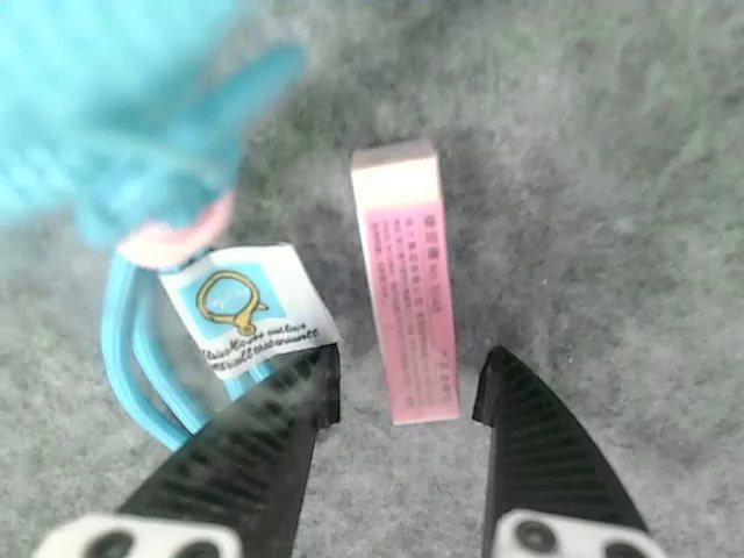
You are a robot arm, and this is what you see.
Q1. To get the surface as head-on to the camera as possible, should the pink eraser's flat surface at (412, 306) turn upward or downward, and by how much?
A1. Turn it 30° upward.

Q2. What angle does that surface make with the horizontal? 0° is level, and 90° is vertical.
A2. 2°.

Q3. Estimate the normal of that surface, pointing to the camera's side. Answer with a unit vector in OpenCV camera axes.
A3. (-0.02, 0.46, -0.89)

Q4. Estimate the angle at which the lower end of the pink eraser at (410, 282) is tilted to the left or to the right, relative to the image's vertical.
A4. 7° to the right.

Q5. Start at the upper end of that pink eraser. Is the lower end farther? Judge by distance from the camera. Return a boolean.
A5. True

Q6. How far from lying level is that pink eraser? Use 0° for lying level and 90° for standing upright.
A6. 1°.

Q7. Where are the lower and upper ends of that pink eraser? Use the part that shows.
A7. (428, 422) and (392, 144)

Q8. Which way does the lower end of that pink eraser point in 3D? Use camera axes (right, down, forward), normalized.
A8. (0.15, 0.88, 0.44)

